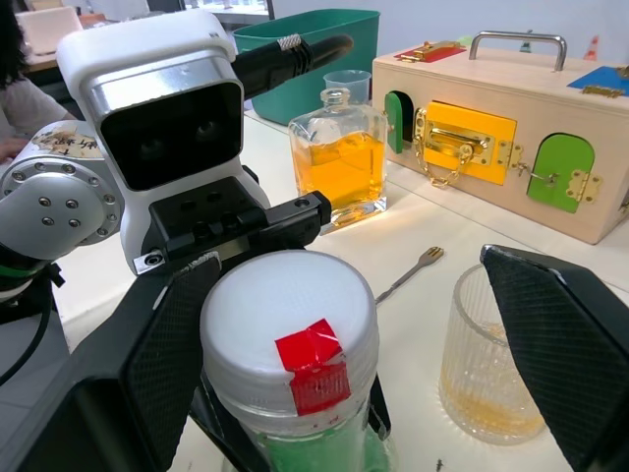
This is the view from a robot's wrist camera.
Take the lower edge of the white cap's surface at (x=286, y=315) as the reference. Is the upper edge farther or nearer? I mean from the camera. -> Farther
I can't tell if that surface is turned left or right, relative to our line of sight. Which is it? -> Left
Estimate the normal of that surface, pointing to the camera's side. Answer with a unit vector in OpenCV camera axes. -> (-0.08, -0.80, -0.60)
